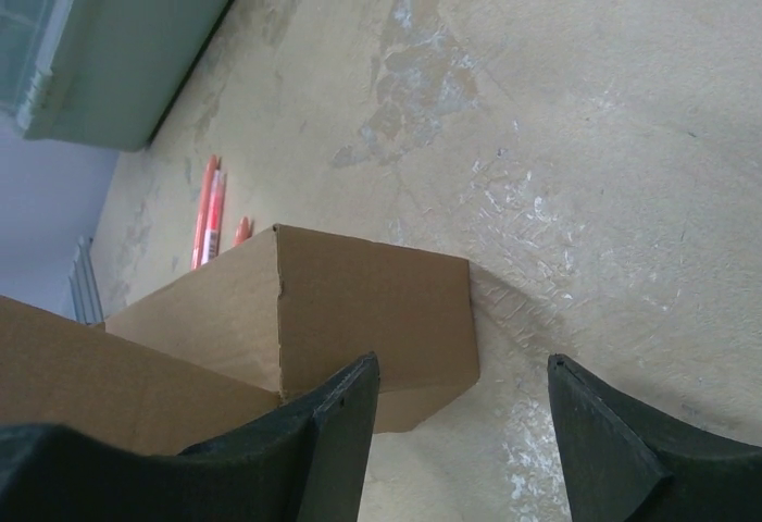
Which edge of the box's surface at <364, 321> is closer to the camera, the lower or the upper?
the lower edge
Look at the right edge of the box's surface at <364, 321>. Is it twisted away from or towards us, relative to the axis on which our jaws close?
away from us
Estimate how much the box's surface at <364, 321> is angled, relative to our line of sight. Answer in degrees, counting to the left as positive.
-37
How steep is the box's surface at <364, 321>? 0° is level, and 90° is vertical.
89°
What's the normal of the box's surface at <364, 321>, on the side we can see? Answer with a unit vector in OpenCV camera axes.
(0.62, -0.28, -0.74)
